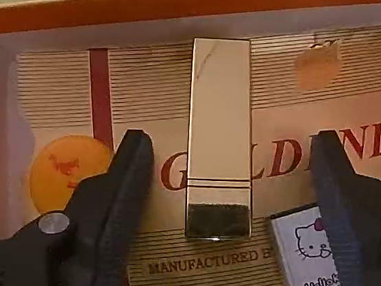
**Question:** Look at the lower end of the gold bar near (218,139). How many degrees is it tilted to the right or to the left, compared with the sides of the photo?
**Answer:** left by 2 degrees

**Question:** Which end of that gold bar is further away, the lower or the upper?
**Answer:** upper

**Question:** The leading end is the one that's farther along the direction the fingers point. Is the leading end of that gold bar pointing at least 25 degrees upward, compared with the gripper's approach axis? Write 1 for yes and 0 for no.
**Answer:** 1

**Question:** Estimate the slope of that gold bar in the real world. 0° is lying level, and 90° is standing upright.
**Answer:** 2 degrees

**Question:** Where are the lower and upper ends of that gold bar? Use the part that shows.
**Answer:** (214,239) and (222,39)

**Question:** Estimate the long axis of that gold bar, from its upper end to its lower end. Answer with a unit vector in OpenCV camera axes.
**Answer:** [-0.06, 0.96, -0.27]

